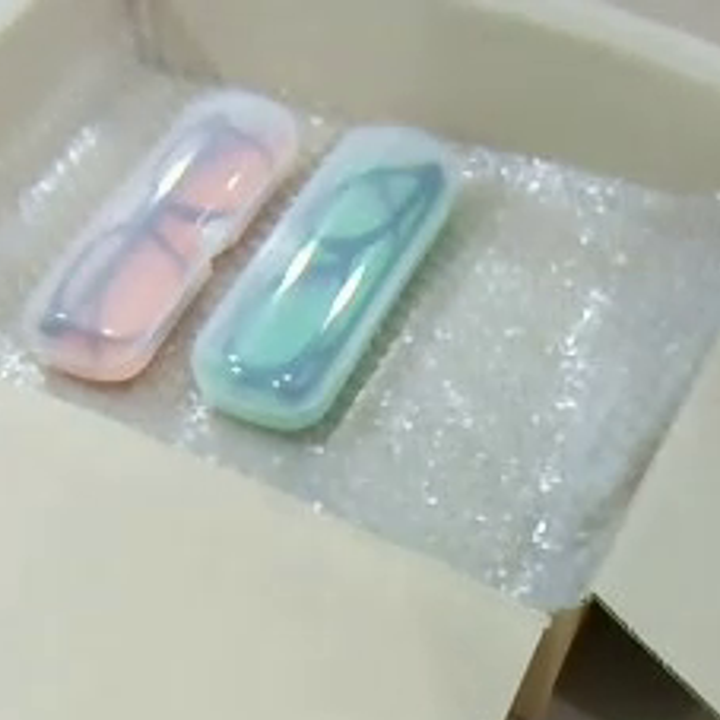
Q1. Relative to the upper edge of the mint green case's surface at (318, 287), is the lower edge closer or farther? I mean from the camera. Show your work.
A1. Normal (right, down, forward): (-0.04, -0.58, -0.82)
Result: Closer

